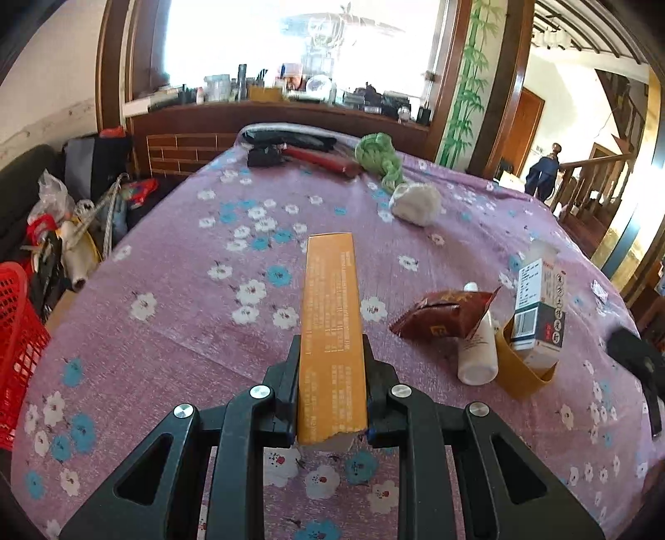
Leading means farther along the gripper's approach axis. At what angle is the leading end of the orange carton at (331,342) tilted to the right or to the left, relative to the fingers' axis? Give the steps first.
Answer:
Ends: upper (327,233); lower (335,450)
Axis, lower to upper (right, down, forward): x=-0.04, y=-0.71, z=0.70
Fingers: x=-0.02, y=-0.24, z=0.97
Result: To the left by 2°
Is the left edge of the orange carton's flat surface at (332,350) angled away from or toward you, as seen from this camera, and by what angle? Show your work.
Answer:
Normal (right, down, forward): x=-0.18, y=-0.68, z=-0.71
Result: Away from me by 11°
